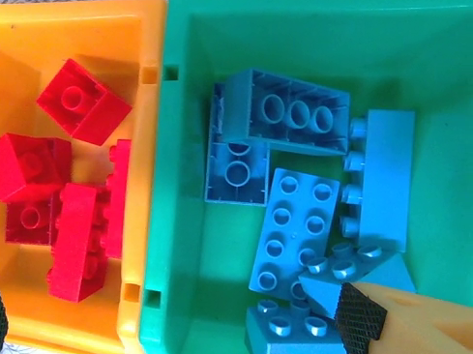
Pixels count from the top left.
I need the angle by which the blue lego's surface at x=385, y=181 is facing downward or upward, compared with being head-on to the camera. 2° upward
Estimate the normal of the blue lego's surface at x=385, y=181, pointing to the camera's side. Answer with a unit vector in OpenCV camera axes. x=-0.11, y=-0.04, z=-0.99
